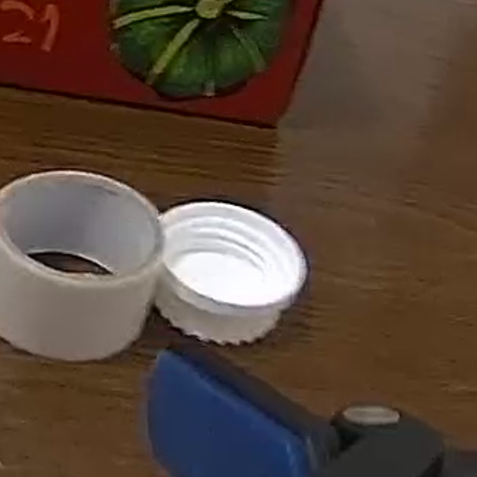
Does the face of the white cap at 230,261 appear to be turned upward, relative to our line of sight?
Yes.
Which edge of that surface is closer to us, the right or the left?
Left.
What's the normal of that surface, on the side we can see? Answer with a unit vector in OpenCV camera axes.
(0.26, -0.74, -0.62)
